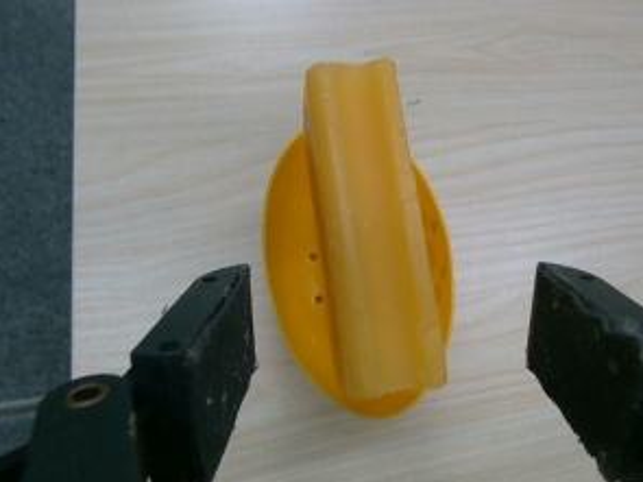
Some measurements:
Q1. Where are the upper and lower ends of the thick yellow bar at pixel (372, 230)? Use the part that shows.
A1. (347, 59) and (395, 395)

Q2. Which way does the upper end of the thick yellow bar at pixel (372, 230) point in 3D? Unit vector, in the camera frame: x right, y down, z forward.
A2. [-0.11, -0.96, 0.25]

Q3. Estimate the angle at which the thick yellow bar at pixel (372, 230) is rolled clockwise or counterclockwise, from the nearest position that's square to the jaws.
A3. 8 deg CCW

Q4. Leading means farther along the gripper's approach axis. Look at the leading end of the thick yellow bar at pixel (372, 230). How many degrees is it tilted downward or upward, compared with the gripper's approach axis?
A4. 61 deg up

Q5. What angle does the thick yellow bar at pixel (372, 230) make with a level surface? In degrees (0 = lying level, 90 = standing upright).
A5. 6 deg

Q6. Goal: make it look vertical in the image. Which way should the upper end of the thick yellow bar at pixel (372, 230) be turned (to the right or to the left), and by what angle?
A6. turn it 8 deg right

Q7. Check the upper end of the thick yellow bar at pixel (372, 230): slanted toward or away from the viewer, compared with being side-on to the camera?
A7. away

